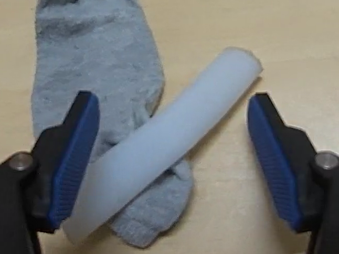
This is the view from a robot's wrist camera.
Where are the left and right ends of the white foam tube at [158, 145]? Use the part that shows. [59, 228] and [251, 53]
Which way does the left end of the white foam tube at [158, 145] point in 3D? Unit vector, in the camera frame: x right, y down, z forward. x=-0.71, y=0.67, z=-0.24
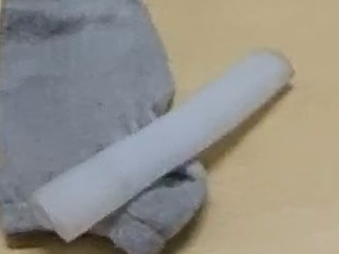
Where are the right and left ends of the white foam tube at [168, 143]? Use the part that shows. [287, 59] and [45, 221]
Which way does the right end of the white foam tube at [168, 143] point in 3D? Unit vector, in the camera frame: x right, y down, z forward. x=0.74, y=-0.50, z=0.45
